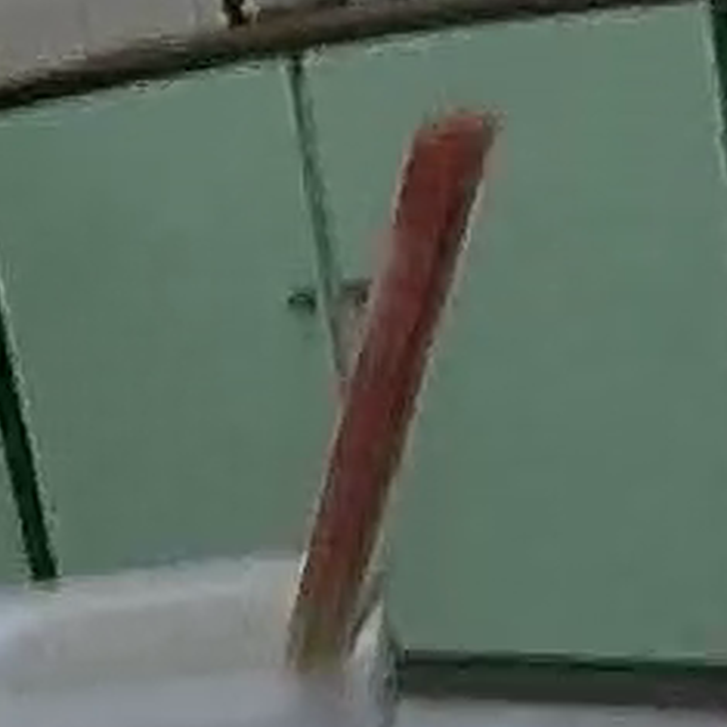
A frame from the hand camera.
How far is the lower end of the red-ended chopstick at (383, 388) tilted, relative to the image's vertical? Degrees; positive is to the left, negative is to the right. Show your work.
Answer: Ends: lower (308, 672); upper (461, 108)
Result: 15
